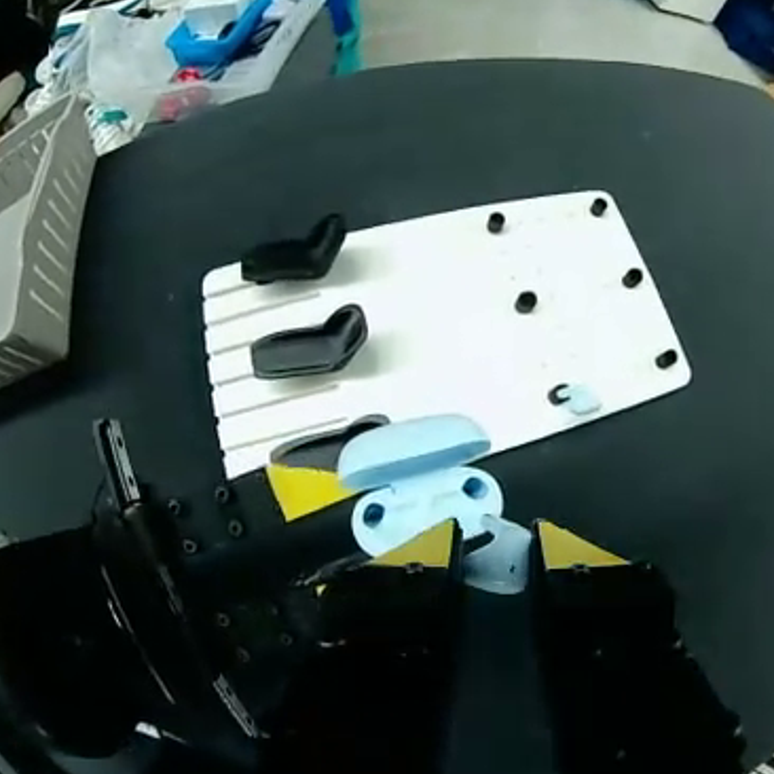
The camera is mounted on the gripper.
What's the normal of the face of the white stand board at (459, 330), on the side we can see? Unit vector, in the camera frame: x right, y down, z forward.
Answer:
(-0.06, -0.22, -0.97)
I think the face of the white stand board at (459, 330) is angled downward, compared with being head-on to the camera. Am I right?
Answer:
Nope
